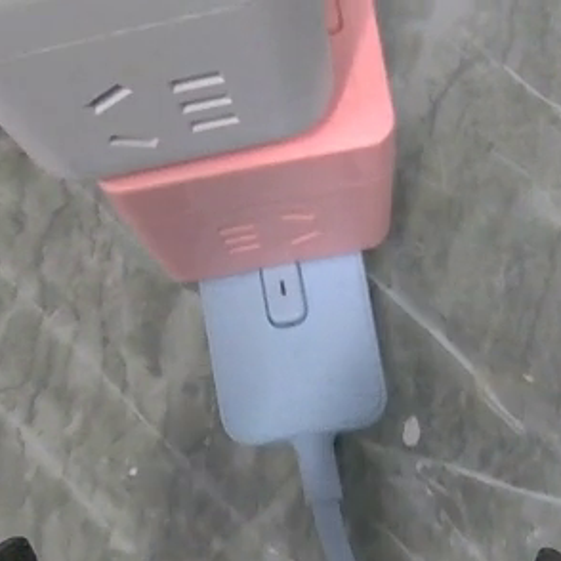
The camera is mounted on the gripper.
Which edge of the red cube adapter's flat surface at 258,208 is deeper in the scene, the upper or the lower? lower
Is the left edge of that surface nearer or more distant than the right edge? nearer
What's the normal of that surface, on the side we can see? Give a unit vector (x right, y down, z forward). (0.14, 0.94, -0.31)
